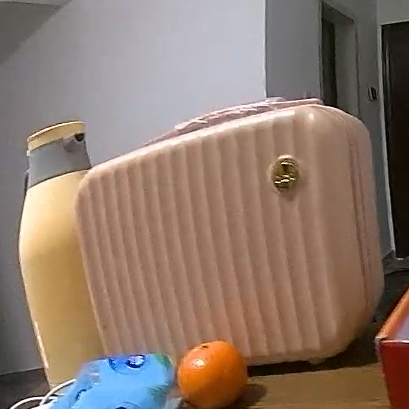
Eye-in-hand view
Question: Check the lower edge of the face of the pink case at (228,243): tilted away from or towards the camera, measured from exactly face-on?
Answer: Away from the camera

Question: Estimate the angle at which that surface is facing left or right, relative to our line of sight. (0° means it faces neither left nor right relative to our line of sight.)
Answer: 27 degrees left

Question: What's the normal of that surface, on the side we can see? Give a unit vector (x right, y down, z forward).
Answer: (-0.49, 0.11, -0.87)

